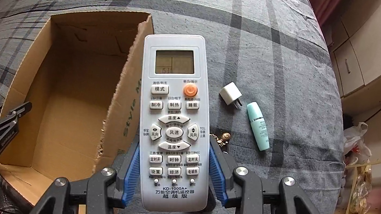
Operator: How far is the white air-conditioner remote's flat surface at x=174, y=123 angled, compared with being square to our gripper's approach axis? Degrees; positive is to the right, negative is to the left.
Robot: 0
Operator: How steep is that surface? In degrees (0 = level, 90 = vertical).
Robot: 8 degrees.
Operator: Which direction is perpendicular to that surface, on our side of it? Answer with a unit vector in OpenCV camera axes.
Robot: x=0.10, y=-0.15, z=-0.98
